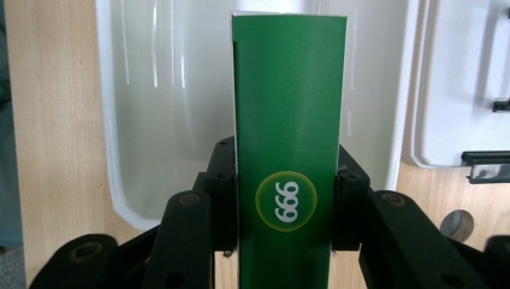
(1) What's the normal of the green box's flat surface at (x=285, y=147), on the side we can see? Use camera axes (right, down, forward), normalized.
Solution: (0.00, 0.20, -0.98)
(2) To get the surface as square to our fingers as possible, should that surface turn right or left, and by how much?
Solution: 0°
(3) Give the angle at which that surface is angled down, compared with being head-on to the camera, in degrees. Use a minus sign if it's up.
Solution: 12
